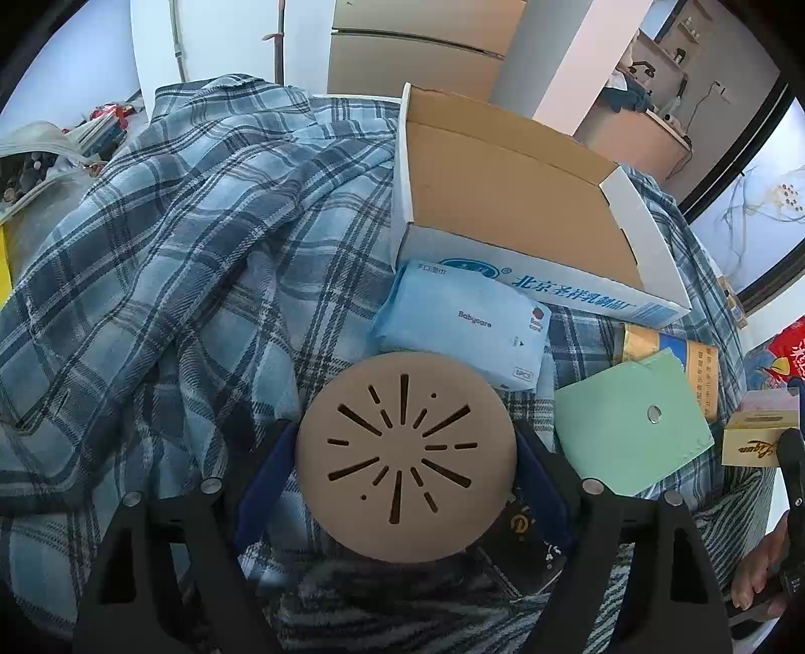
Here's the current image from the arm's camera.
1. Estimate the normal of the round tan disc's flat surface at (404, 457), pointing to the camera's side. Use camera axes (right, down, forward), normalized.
x=-0.07, y=-0.56, z=-0.83
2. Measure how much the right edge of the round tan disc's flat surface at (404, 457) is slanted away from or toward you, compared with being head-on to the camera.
toward by 4 degrees
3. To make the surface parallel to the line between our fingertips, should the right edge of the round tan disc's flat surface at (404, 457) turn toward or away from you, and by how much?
turn it away from me by 5 degrees
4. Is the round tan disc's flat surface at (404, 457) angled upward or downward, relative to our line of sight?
up
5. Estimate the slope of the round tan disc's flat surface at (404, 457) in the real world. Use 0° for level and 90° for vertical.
18 degrees
